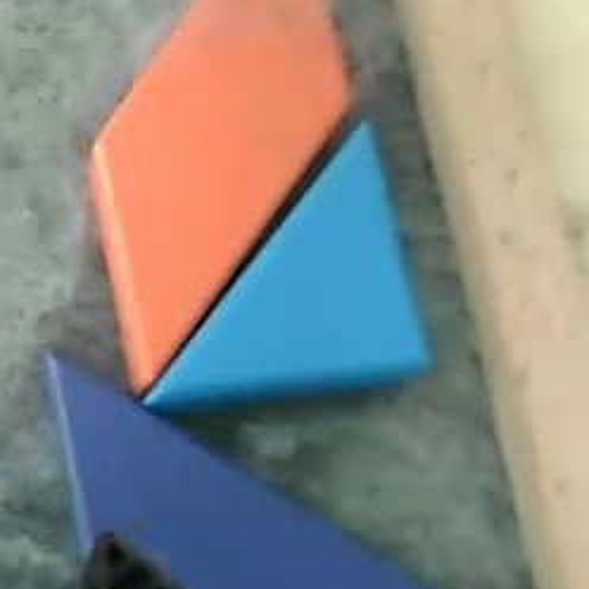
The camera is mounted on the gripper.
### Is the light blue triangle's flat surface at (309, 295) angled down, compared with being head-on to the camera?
no

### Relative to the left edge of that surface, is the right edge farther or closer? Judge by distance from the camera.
farther

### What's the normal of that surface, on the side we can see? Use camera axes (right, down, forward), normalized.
[0.15, -0.35, -0.93]

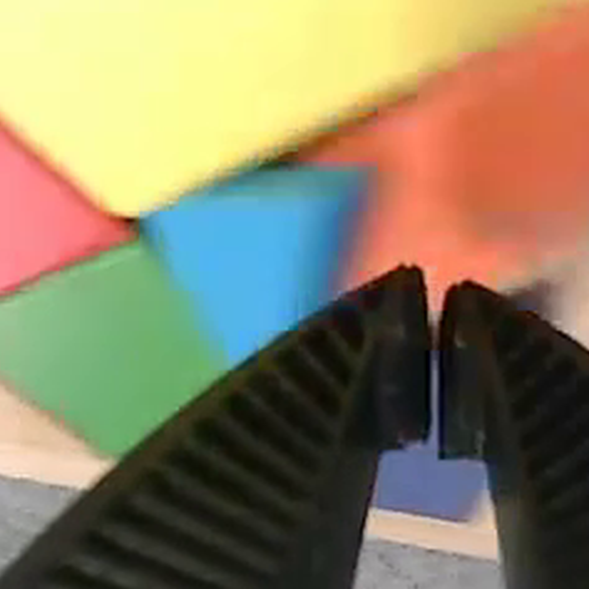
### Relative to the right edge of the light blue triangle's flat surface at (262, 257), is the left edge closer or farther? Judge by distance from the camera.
farther

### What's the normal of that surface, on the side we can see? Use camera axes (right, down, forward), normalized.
[-0.18, 0.72, -0.67]

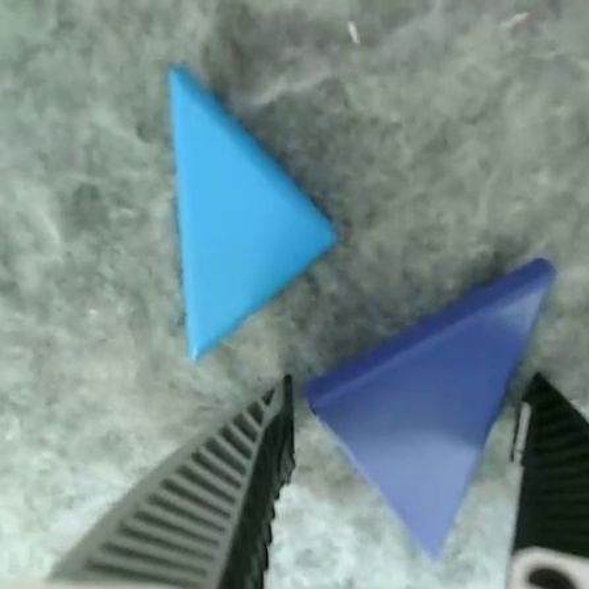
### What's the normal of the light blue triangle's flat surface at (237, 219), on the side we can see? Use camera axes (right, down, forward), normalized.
[-0.06, 0.34, -0.94]

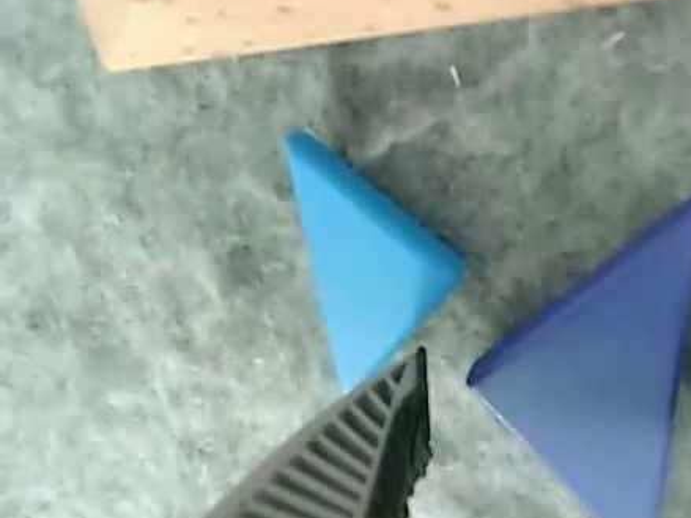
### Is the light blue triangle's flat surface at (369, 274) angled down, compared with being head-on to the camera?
yes

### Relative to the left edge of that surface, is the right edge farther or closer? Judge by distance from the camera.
closer

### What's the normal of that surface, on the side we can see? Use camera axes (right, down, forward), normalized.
[-0.39, 0.32, -0.87]

